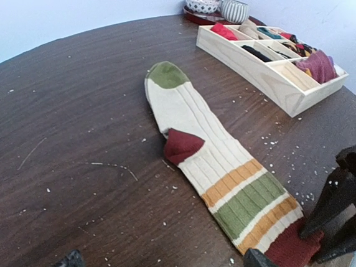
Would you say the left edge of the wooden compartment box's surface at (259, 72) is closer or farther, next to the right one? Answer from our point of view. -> Farther
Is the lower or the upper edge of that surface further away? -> Lower
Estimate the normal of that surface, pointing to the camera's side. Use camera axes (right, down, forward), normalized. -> (-0.83, 0.34, -0.45)
